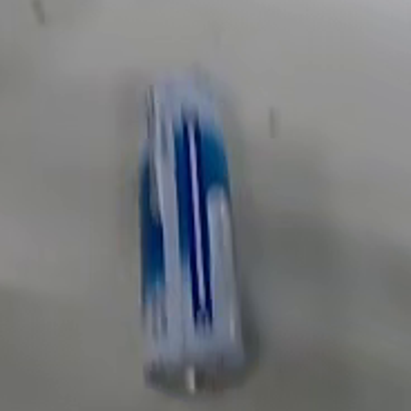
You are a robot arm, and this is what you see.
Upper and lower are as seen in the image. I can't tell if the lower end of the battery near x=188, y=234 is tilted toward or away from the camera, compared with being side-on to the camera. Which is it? toward
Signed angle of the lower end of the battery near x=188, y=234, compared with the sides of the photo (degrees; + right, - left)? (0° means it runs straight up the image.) 3
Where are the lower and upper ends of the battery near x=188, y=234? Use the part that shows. x=197, y=392 and x=179, y=74
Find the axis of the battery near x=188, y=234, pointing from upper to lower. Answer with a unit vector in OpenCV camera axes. (0.06, 0.90, -0.43)
